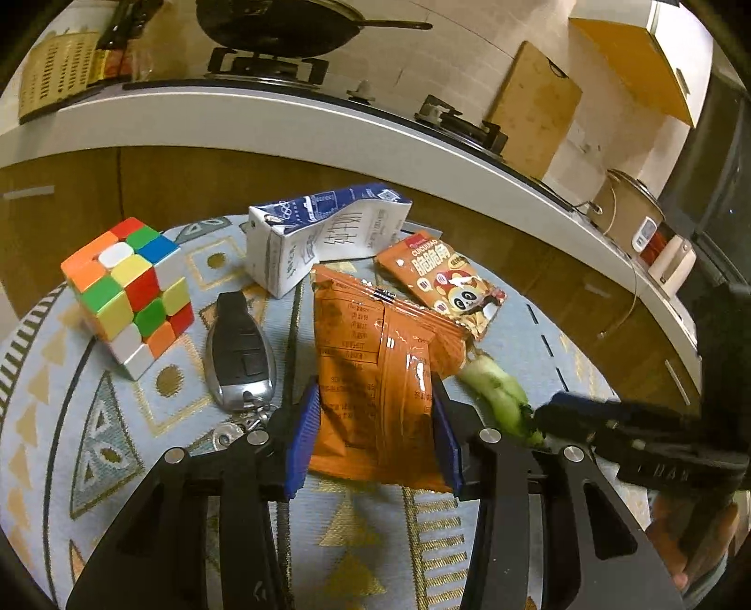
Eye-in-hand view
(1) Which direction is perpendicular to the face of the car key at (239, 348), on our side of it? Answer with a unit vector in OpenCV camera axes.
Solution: (0.30, -0.70, -0.65)
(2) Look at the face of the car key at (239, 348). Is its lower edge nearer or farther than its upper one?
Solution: nearer
